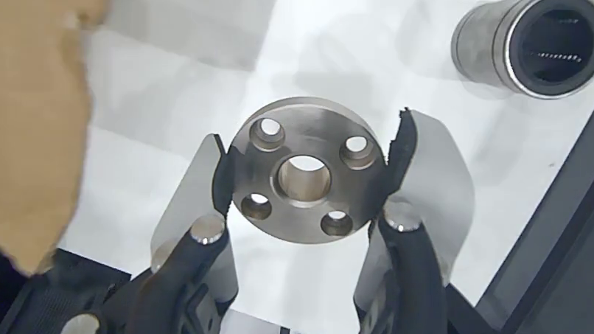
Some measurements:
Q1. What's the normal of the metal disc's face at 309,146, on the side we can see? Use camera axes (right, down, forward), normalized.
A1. (-0.10, 0.38, -0.92)

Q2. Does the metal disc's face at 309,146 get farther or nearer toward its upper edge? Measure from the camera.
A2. Nearer.

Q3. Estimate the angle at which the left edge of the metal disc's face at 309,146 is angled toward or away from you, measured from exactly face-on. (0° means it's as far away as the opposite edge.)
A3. 4° away from me.

